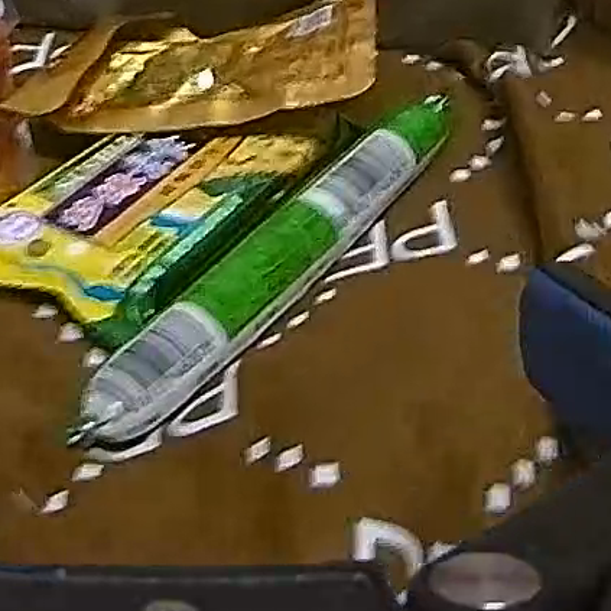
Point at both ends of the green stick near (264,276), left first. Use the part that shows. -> (75,445) and (447,100)
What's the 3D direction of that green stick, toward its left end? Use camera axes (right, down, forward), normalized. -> [-0.56, 0.57, -0.61]
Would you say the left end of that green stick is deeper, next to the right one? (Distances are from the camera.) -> no
